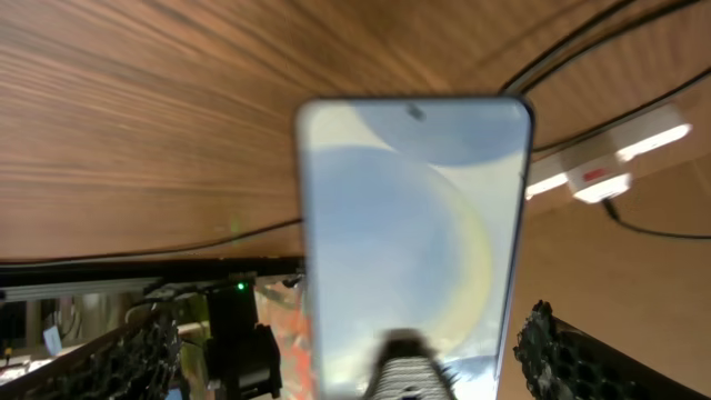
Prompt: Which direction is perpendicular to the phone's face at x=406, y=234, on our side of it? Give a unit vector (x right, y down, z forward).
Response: x=0.00, y=0.33, z=-0.94

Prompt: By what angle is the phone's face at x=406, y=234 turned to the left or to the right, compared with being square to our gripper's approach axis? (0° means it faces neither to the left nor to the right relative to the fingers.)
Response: 0°

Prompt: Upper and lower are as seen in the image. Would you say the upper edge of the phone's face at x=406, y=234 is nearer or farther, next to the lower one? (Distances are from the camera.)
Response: Nearer

